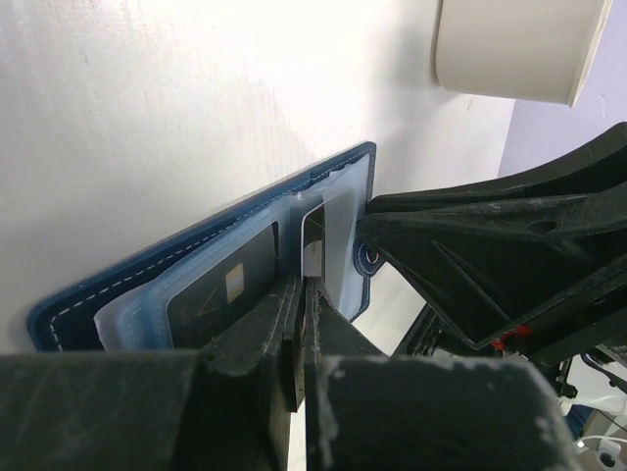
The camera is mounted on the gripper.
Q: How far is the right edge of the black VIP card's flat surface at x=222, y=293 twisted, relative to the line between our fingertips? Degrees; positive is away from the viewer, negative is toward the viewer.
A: 61
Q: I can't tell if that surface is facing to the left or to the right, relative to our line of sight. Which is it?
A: right
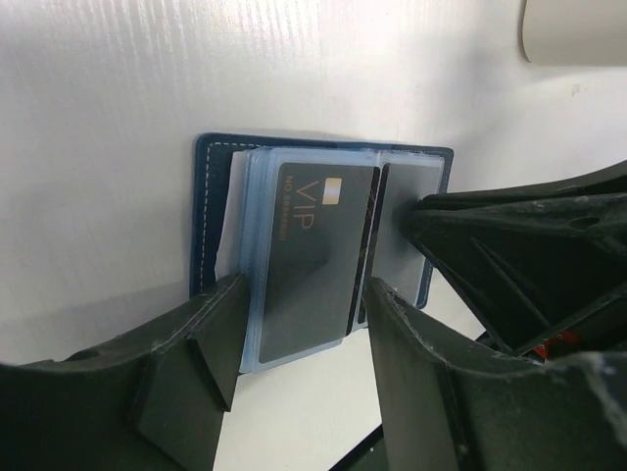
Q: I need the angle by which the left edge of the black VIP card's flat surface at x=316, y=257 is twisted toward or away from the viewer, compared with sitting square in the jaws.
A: toward by 40°
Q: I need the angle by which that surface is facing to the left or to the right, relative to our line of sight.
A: right by 43°
